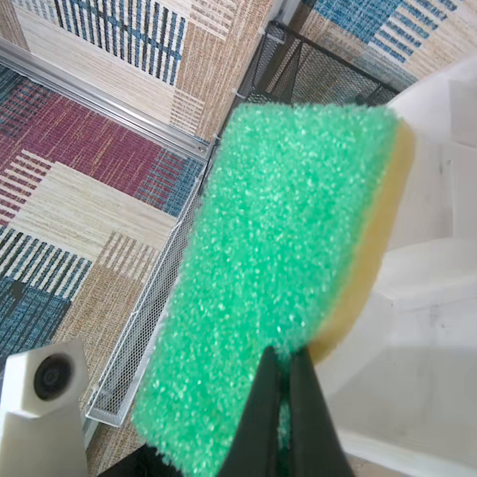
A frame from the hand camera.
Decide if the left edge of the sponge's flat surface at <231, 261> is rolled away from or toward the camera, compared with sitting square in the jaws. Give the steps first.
Normal (right, down, forward): [-0.59, -0.25, -0.77]
Line between the fingertips: [0.99, 0.02, -0.14]
Result: Away.
